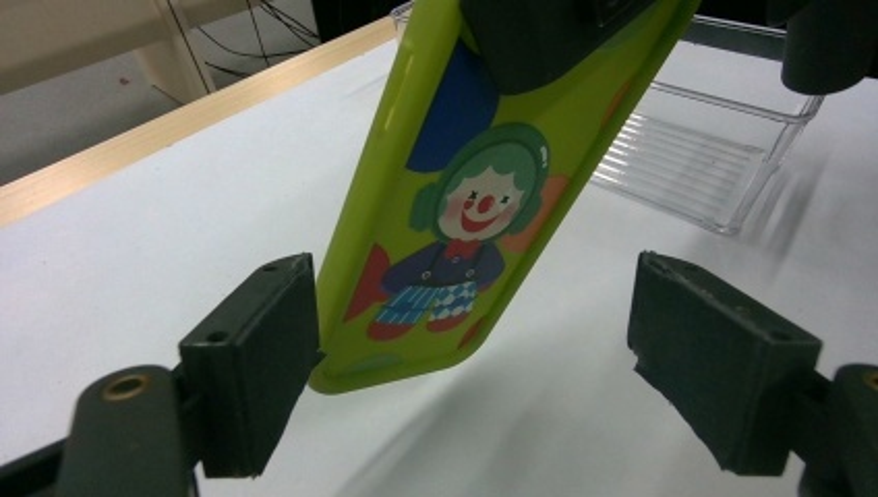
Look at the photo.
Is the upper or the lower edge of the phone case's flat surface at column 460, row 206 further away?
lower
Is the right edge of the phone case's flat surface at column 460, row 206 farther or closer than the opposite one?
farther
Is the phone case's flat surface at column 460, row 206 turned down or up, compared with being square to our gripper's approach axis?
down
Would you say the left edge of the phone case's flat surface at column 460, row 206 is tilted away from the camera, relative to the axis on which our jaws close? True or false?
false
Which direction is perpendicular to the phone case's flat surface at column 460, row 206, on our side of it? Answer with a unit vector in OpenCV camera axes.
(0.50, 0.62, -0.60)
